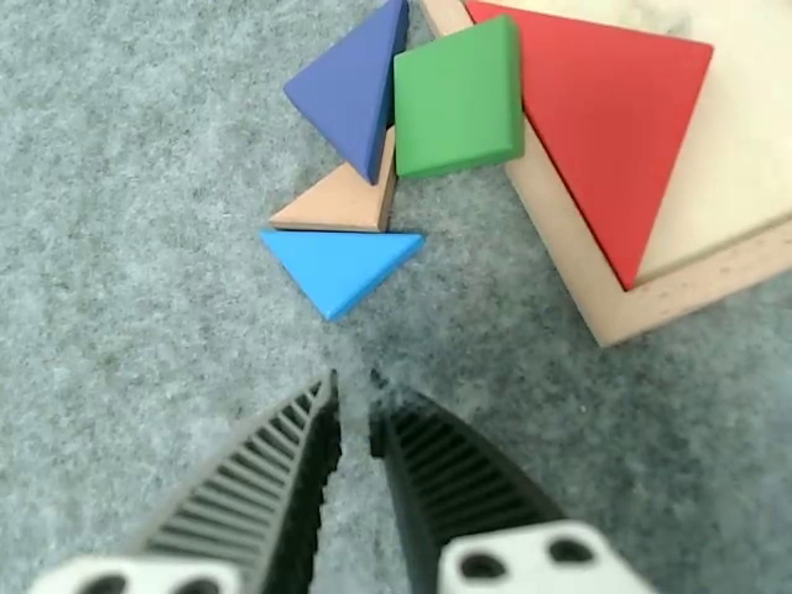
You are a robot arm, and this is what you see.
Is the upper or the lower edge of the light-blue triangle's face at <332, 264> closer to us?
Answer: The lower edge
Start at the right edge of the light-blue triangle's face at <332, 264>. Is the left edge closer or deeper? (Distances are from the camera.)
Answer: Deeper
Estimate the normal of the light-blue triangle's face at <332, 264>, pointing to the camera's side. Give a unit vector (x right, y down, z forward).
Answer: [-0.23, -0.19, -0.95]
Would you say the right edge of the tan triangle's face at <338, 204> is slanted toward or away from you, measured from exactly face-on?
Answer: Toward me
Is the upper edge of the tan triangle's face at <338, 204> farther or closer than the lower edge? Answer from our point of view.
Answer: Farther
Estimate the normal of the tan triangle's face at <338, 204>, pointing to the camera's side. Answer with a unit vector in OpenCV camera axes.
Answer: [-0.34, -0.33, -0.88]
